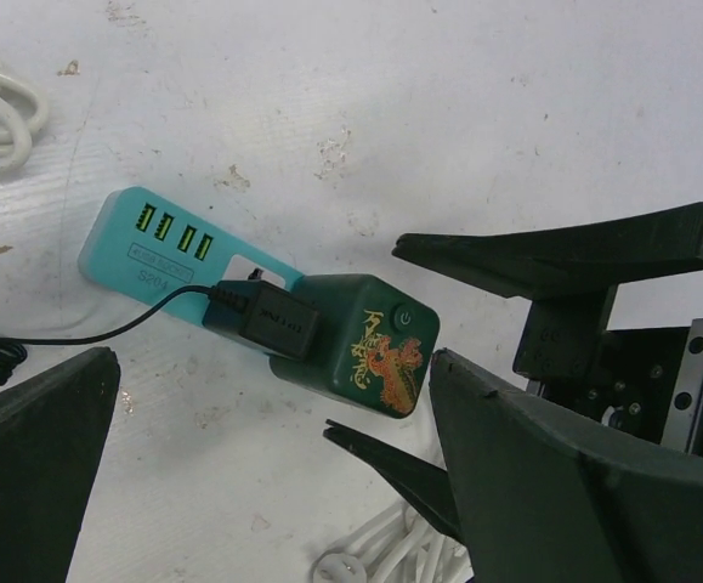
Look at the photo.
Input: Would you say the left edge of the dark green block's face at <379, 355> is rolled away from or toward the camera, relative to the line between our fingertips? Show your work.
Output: Normal (right, down, forward): [0.60, 0.01, -0.80]
Line between the fingertips: [0.99, 0.01, 0.11]
Result: toward the camera
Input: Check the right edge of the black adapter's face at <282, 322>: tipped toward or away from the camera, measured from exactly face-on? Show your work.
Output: Normal (right, down, forward): [0.57, 0.02, -0.82]
Result: away from the camera
